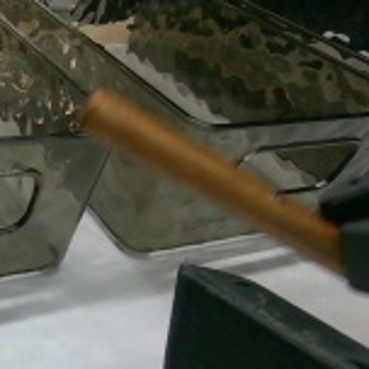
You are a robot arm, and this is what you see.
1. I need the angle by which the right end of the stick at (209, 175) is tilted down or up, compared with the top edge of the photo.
Down by 30 deg.
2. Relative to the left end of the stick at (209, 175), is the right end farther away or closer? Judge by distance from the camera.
Farther away.
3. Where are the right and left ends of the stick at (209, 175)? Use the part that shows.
(355, 260) and (86, 104)
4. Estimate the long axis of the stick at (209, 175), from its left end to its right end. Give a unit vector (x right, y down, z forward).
x=0.78, y=0.51, z=0.36
